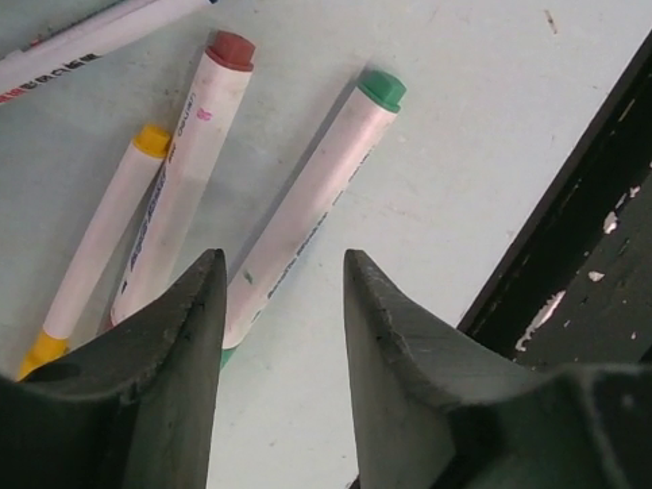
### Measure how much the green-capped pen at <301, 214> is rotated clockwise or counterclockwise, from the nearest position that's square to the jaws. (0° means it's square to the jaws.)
clockwise by 35 degrees

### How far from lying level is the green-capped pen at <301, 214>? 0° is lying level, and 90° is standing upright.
2 degrees

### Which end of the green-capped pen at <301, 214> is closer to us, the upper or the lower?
the upper end

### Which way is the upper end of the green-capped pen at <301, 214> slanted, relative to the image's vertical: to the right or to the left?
to the right

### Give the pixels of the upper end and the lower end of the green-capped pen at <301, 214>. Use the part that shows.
<392, 75> and <210, 355>

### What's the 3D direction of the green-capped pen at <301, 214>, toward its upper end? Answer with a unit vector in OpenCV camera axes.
[0.53, -0.78, -0.34]

